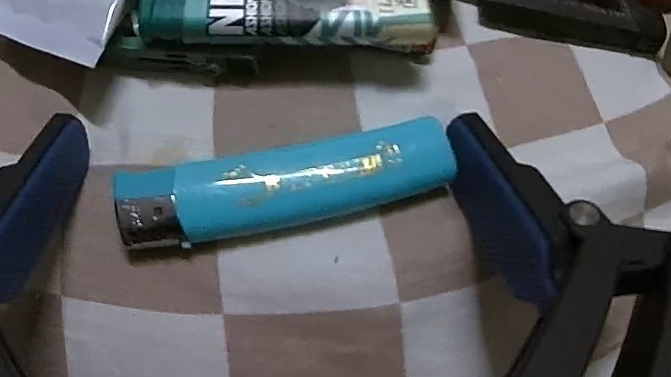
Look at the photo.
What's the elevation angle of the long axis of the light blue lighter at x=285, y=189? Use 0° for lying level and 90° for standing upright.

3 deg.

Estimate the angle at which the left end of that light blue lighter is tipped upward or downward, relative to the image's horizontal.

Down by 12 deg.

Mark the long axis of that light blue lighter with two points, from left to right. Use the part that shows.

x=114, y=214 and x=452, y=144

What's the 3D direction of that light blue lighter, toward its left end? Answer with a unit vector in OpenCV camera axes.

[-0.95, 0.23, -0.22]

